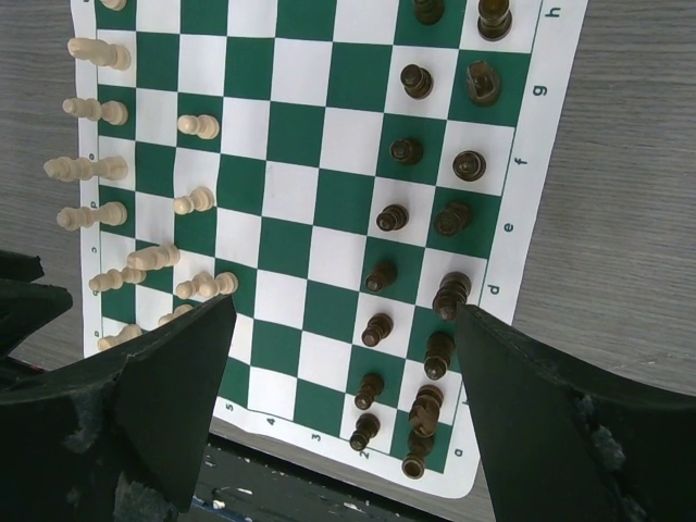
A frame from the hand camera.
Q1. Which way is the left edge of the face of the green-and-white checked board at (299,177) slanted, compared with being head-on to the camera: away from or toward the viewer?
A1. Away from the viewer

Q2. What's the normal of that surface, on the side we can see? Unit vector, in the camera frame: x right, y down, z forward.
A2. (-0.33, 0.19, -0.92)

